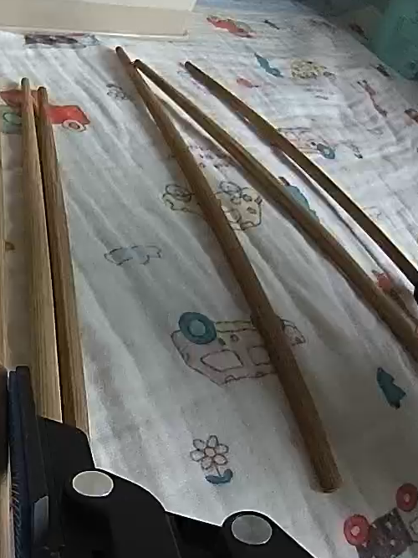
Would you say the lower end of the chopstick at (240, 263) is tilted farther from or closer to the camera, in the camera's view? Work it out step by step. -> Ends: lower (331, 491); upper (116, 48)
Axis, upper to lower (right, down, forward): [0.38, 0.81, -0.44]
Result: closer
